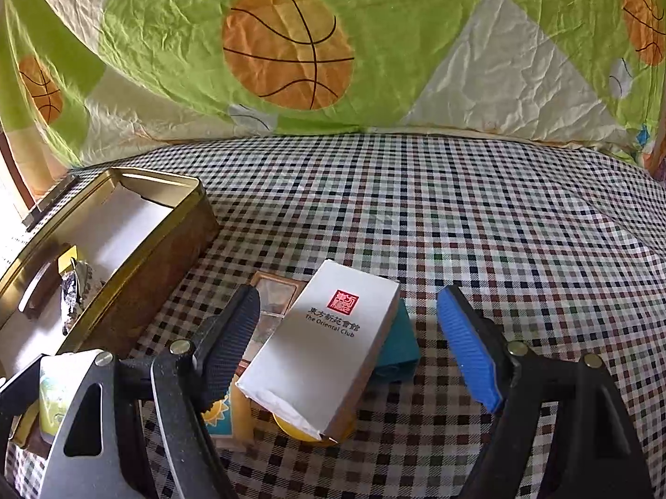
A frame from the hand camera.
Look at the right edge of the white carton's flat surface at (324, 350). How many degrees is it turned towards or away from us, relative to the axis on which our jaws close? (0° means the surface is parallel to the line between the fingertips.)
3 deg towards
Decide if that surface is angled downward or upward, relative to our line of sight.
Up
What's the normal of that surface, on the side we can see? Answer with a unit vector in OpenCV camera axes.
(-0.09, -0.68, -0.73)
